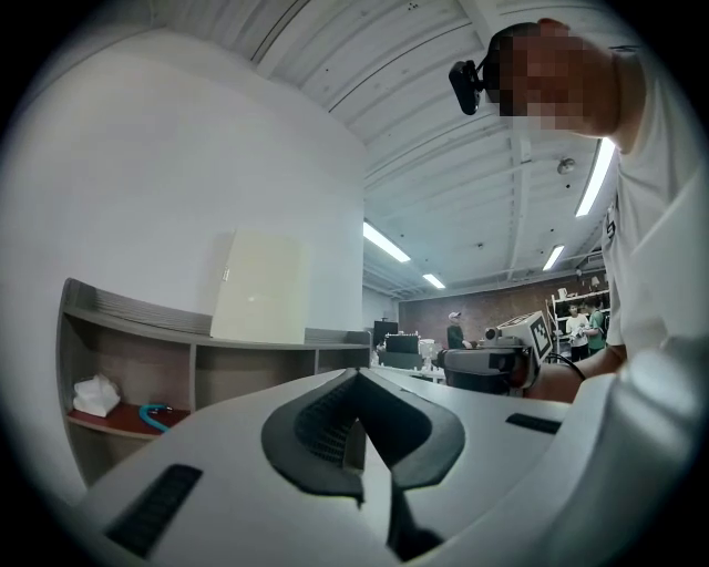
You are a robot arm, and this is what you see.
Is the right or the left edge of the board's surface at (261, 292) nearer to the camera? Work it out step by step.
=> Normal (right, down, forward): x=0.63, y=-0.20, z=-0.75
Result: Left.
